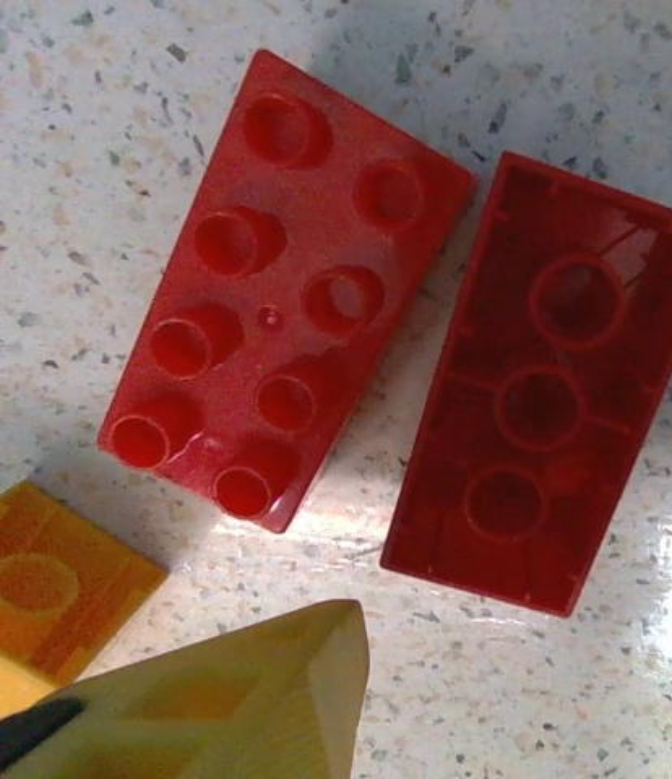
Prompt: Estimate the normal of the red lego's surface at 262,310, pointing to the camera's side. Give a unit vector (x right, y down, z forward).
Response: (-0.24, 0.29, -0.93)

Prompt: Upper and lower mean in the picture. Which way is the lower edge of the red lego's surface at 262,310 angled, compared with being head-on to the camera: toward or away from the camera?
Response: Away.

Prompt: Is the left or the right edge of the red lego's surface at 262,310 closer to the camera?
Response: Right.

